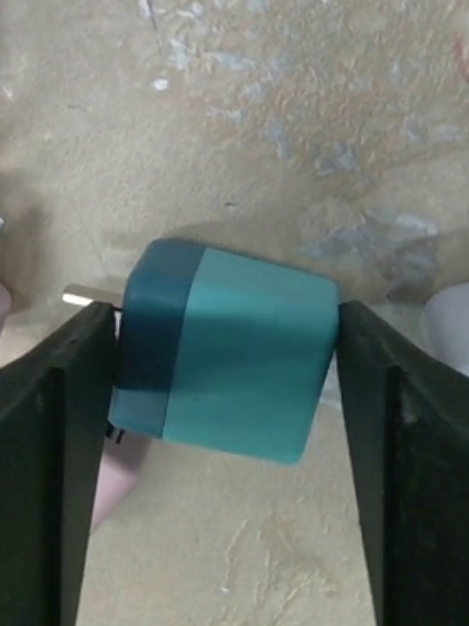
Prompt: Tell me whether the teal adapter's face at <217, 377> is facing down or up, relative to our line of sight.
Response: Down.

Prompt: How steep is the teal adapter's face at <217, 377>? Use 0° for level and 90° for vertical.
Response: 6°.

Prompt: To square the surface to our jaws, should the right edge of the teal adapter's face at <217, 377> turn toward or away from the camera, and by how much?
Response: Turn it away from the camera by 4°.

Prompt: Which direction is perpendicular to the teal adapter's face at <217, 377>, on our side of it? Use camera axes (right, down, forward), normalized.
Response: [-0.07, 0.39, -0.92]

